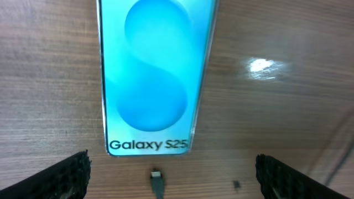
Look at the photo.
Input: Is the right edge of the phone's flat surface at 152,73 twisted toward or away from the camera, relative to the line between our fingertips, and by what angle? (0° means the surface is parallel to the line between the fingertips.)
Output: 11 degrees away from the camera
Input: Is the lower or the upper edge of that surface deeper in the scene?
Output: The lower edge
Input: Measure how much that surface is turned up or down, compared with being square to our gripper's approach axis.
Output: 1 degree up
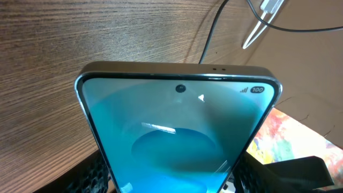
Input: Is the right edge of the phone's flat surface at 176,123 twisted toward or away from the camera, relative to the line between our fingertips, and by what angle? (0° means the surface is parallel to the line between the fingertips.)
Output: 3 degrees away from the camera
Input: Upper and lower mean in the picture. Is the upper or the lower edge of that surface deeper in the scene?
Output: The lower edge
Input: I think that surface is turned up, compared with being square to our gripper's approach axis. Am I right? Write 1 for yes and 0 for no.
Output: 0
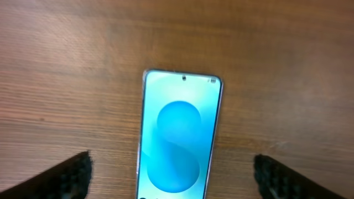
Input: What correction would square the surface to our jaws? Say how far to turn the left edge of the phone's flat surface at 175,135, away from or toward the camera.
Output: Turn it 2 degrees away from the camera
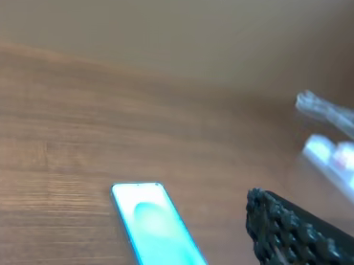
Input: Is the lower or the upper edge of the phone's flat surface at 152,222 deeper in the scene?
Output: The upper edge
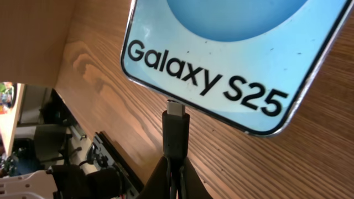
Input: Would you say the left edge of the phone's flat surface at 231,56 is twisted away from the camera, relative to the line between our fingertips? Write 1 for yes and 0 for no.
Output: 1
